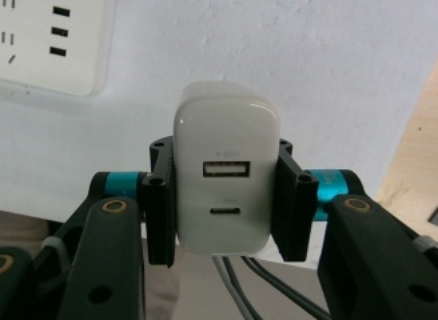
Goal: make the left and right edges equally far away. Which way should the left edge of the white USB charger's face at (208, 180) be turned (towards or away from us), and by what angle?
turn it 5 deg away from us

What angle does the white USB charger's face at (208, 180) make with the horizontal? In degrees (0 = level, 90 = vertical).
3 deg

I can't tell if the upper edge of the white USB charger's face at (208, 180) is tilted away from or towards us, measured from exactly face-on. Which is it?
towards us

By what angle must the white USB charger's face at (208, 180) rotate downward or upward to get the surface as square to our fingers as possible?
0 deg

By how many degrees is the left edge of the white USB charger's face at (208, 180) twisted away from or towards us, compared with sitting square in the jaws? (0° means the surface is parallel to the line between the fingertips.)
1 deg towards us

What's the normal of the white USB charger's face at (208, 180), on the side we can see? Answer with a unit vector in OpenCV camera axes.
x=0.11, y=0.32, z=-0.94

